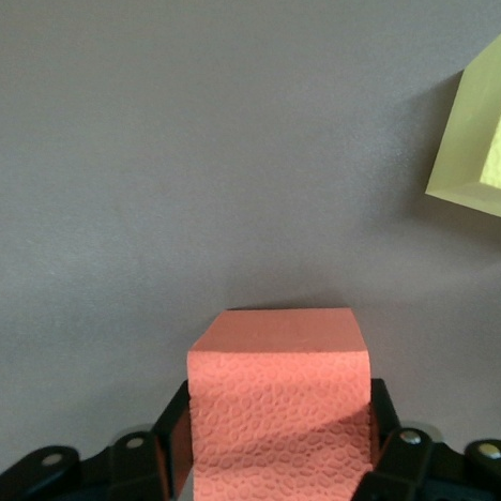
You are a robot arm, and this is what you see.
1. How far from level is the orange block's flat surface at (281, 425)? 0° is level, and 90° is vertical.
3°
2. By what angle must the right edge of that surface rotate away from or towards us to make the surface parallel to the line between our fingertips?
turn it away from us by 2°
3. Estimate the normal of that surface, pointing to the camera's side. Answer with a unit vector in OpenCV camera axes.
x=-0.17, y=0.02, z=-0.99
